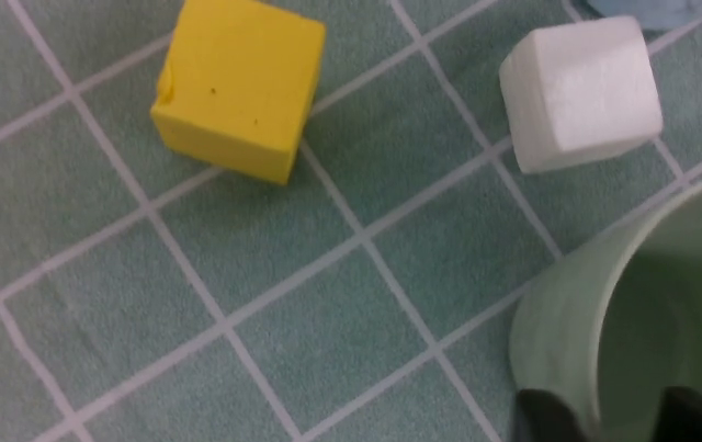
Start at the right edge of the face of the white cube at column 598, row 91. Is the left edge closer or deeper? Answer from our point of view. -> Closer.
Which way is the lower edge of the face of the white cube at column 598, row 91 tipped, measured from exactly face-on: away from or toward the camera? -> Toward.
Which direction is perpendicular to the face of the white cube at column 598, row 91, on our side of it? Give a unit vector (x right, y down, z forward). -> x=0.22, y=-0.15, z=-0.96
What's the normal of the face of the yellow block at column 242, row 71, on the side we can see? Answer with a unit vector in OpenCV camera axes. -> x=0.10, y=-0.21, z=-0.97
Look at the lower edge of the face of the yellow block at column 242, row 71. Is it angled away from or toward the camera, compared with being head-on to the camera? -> Toward.
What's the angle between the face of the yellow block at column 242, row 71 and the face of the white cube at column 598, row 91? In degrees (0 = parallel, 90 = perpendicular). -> 8°.
